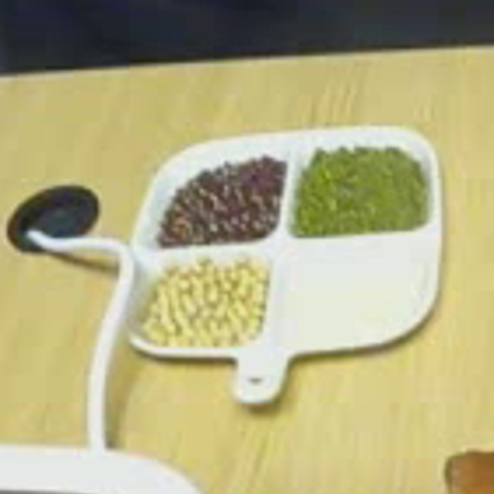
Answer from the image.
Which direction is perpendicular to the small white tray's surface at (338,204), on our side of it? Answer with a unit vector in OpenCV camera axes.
(-0.23, -0.67, -0.70)
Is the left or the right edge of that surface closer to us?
the right edge
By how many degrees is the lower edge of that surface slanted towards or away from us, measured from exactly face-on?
46 deg towards us
